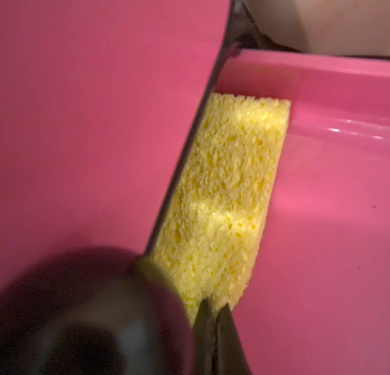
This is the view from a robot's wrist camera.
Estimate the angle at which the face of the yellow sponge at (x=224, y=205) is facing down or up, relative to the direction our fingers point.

39 deg up

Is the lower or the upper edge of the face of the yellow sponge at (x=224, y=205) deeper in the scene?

Upper

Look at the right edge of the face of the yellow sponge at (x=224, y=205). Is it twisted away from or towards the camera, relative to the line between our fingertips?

Towards

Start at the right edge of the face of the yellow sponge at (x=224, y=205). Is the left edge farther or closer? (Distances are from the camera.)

Farther

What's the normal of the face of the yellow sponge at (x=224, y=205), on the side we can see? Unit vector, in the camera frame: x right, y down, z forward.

[-0.34, -0.22, -0.91]

